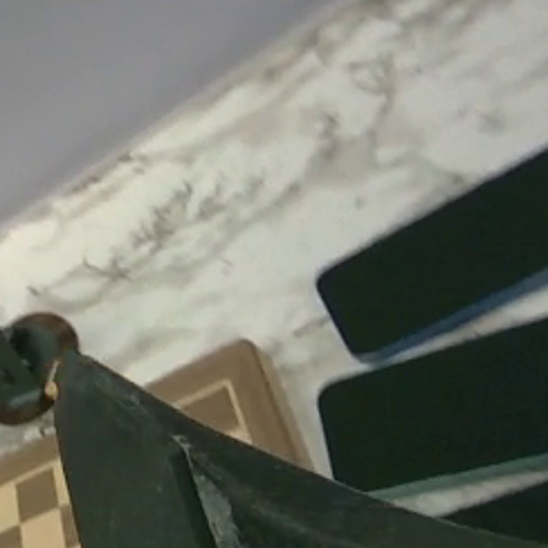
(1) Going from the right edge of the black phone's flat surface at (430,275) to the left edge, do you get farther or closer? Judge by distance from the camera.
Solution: Farther.
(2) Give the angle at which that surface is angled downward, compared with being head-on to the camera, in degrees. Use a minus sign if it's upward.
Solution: -33
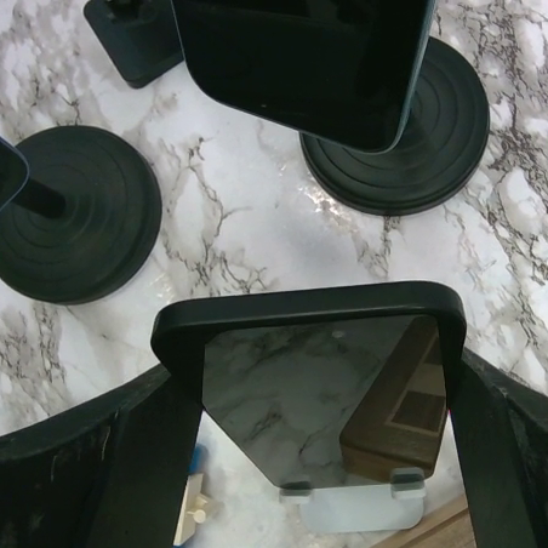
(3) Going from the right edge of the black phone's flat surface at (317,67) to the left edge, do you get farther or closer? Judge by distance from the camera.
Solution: Farther.
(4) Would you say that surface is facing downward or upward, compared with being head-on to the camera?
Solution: Down.
